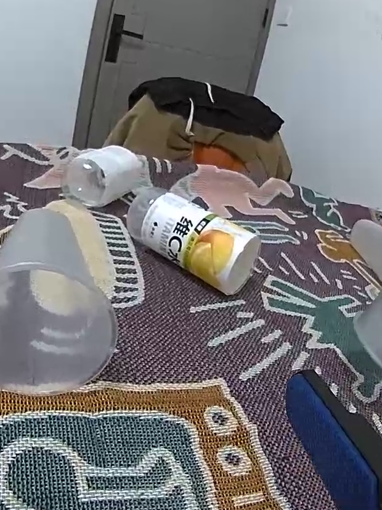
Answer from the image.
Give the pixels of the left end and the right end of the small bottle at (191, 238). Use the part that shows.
(131, 203) and (251, 274)
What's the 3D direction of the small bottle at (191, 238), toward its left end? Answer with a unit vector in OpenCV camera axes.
[-0.78, -0.48, 0.39]
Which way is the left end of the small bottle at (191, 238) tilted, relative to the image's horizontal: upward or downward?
Upward.
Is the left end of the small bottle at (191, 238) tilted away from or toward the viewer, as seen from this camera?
Away from the viewer.
